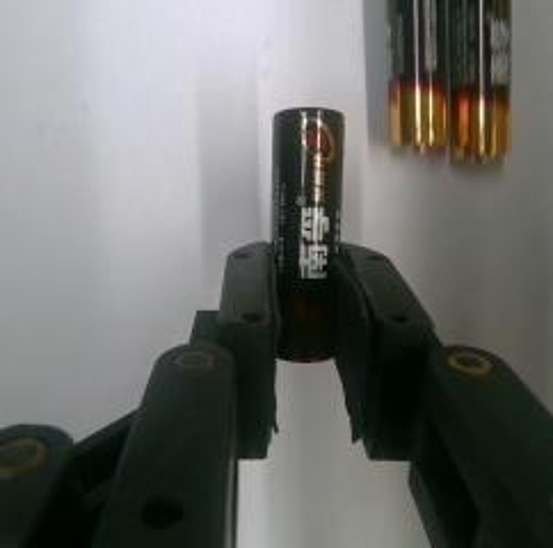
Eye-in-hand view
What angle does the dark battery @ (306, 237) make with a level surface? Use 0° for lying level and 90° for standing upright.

5 degrees

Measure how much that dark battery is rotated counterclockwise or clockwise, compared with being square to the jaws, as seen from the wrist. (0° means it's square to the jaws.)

counterclockwise by 3 degrees

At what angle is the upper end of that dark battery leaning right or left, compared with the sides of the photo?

left by 1 degree

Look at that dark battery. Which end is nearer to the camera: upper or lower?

the upper end

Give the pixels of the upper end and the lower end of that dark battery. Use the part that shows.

(304, 109) and (308, 361)

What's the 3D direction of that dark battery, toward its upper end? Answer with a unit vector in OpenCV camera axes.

x=-0.03, y=-0.96, z=-0.26

